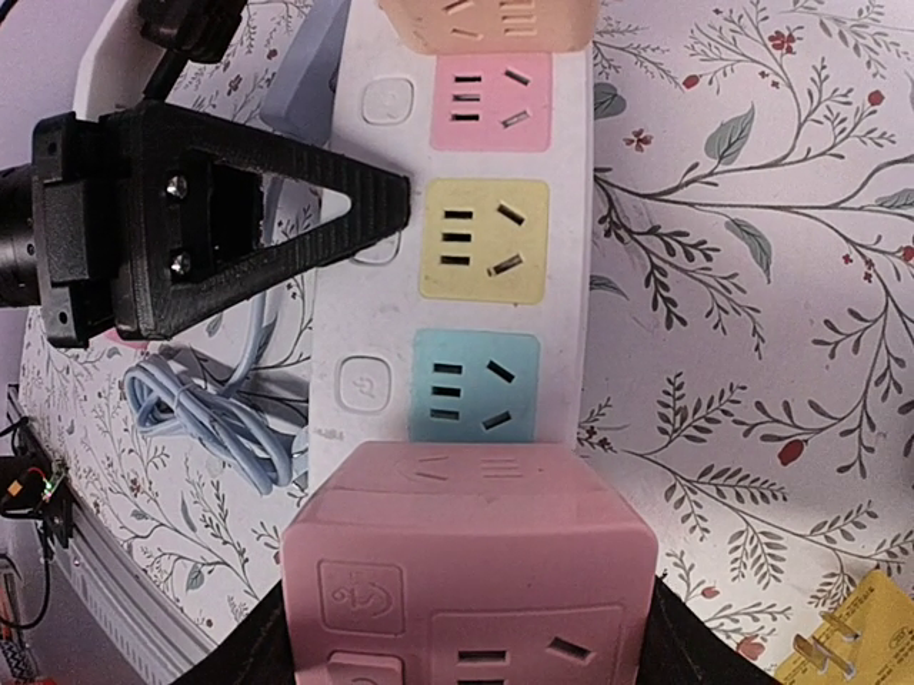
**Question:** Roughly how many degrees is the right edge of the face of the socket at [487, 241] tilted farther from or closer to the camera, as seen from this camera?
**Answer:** 7° closer.

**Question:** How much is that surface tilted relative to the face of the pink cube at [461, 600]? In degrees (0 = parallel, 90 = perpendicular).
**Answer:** 10°.

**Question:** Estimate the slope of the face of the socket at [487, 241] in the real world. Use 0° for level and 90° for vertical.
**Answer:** 17°.

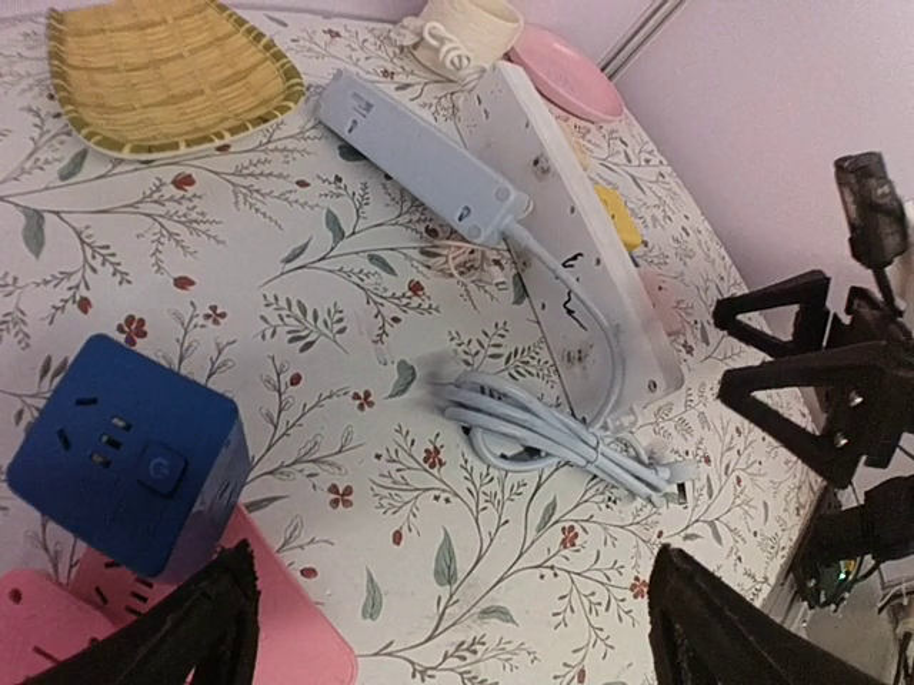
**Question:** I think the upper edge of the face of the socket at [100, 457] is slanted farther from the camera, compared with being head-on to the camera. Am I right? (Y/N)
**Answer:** Y

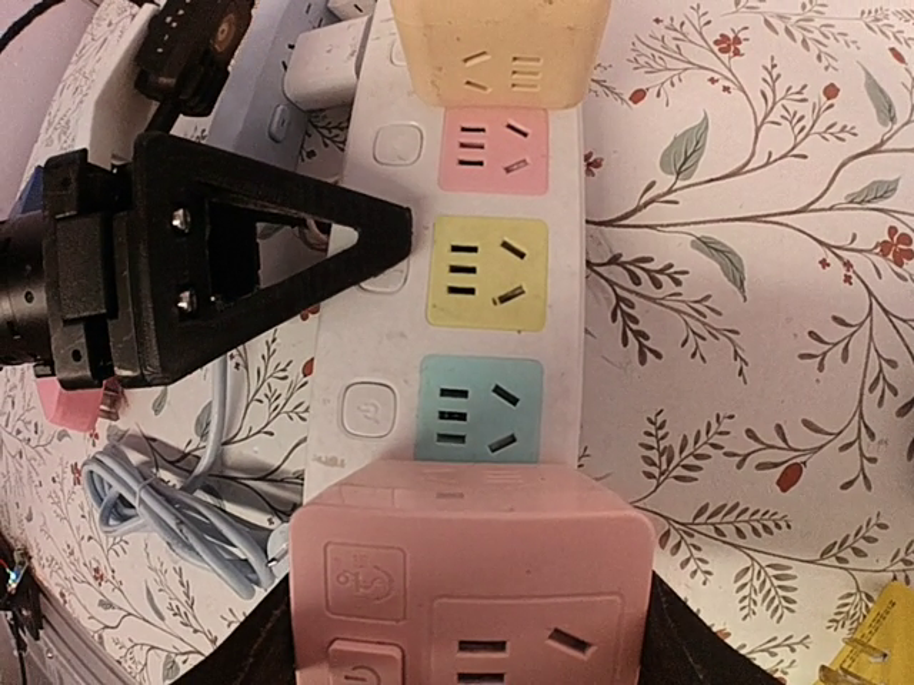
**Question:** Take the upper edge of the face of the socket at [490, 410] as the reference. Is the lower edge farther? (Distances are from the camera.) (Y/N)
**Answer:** N

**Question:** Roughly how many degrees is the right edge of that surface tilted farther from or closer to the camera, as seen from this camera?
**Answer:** 4° closer.

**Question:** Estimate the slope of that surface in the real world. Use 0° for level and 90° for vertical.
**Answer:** 16°.

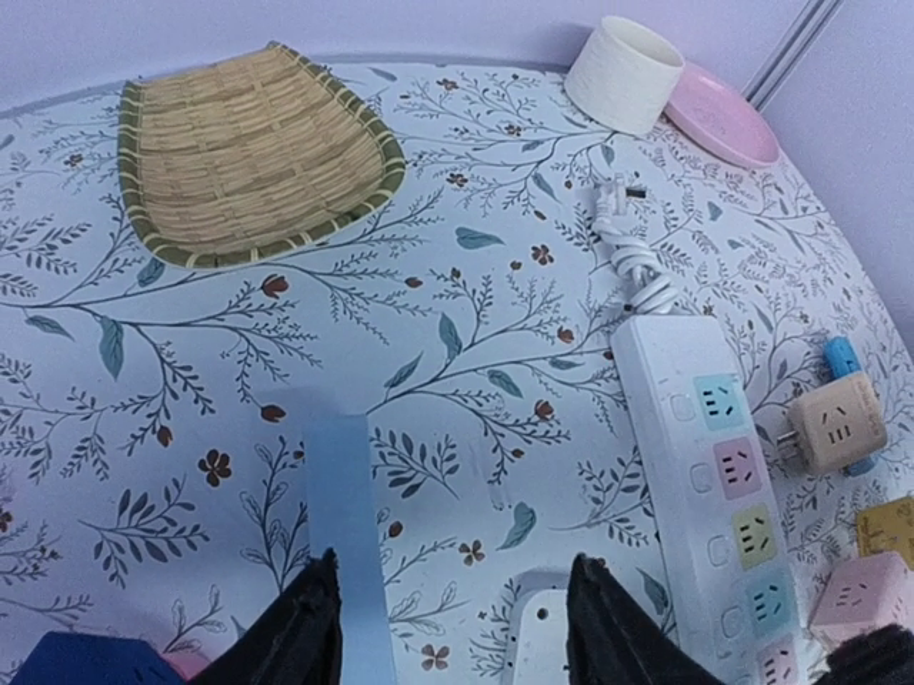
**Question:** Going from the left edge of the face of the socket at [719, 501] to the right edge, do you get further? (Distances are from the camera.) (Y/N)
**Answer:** Y

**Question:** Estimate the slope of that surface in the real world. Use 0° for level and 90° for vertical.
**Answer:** 1°.

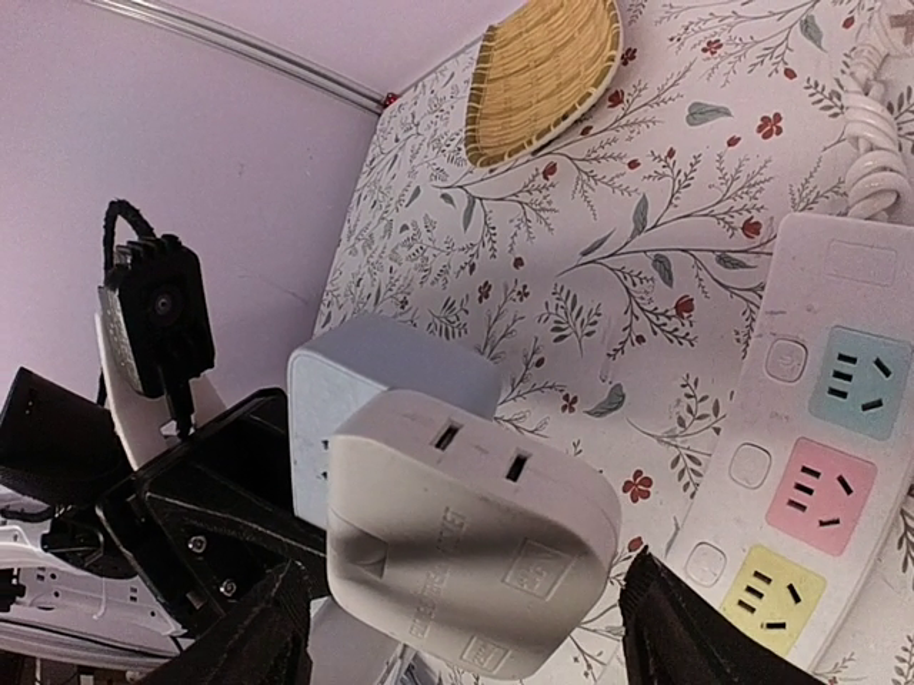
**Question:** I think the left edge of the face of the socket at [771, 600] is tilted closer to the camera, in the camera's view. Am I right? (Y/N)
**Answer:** N

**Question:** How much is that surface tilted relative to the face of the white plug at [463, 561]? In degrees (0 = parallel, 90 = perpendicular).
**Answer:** 50°.

